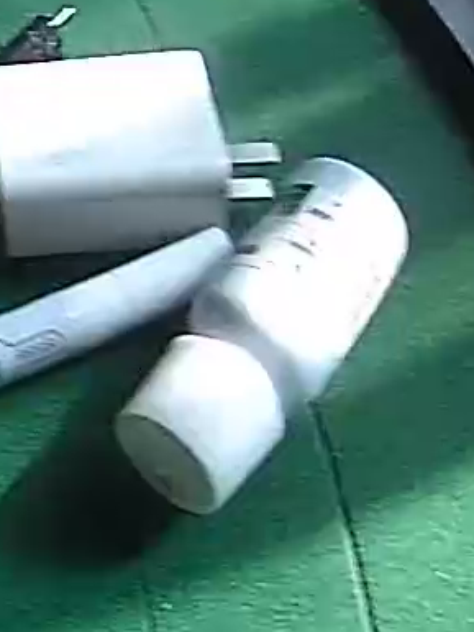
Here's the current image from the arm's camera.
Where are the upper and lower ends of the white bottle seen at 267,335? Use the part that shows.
371,177 and 152,485

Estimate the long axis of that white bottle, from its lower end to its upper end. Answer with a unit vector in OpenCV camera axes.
x=0.57, y=-0.70, z=0.44

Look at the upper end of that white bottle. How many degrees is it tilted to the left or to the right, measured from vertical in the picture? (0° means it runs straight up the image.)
36 degrees to the right.

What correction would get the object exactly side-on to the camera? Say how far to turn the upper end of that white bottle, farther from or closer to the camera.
Turn it 28 degrees closer to the camera.

